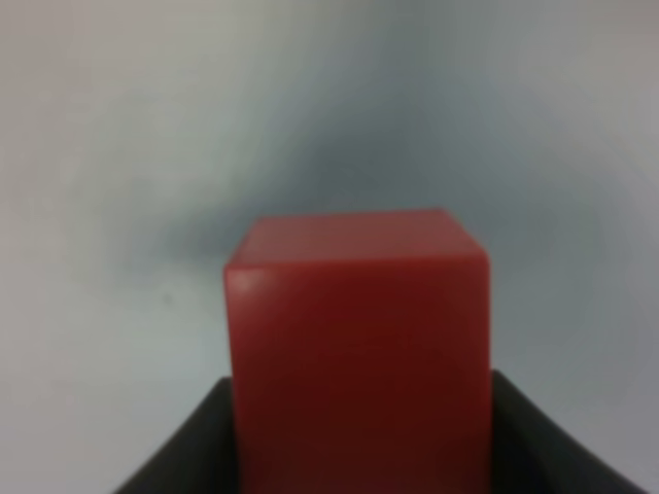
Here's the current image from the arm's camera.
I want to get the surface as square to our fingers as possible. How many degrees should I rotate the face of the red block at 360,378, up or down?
turn it 12° down
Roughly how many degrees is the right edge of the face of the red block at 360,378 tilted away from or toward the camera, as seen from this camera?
3° away from the camera
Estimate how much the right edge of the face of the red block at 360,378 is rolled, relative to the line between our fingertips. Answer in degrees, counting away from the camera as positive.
0
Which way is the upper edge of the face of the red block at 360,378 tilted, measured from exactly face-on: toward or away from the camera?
toward the camera
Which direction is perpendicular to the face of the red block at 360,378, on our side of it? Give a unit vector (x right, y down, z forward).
[0.00, 0.18, -0.98]
